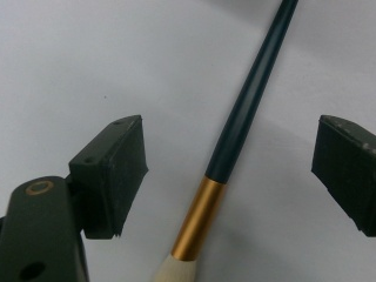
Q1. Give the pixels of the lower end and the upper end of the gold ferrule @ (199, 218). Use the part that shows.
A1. (181, 261) and (215, 180)

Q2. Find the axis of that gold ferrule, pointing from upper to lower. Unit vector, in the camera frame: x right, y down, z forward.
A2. [-0.36, 0.92, 0.13]

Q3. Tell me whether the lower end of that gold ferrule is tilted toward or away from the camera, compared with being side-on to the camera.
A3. Away from the camera.

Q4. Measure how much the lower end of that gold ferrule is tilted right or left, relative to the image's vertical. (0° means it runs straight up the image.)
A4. 23° left.

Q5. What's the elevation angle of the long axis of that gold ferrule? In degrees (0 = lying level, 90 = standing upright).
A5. 2°.

